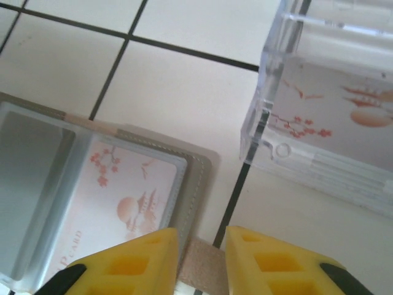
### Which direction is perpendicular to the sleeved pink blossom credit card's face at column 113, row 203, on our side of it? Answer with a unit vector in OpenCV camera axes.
(0.03, -0.26, -0.97)

